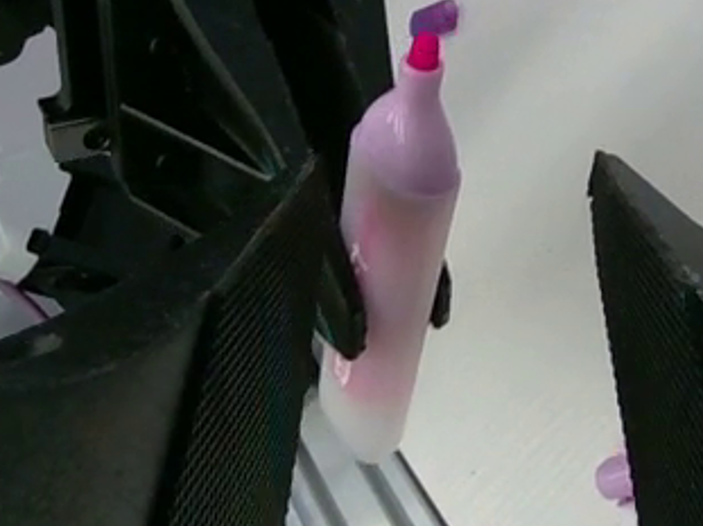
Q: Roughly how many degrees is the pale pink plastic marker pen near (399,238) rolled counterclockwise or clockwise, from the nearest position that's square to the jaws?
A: CW by 8°
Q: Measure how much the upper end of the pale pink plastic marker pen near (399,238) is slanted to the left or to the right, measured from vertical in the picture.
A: right by 6°
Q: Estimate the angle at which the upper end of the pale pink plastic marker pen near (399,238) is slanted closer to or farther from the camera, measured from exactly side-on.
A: closer by 42°
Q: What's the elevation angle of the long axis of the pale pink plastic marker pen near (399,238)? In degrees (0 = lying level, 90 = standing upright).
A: 44°
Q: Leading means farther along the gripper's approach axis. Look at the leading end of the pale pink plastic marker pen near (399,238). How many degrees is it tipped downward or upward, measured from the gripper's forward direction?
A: up by 68°
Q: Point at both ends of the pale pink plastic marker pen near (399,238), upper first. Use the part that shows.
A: (422,33) and (373,463)
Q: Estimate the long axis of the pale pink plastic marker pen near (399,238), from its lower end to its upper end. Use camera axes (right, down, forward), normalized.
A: [0.05, -0.75, -0.65]
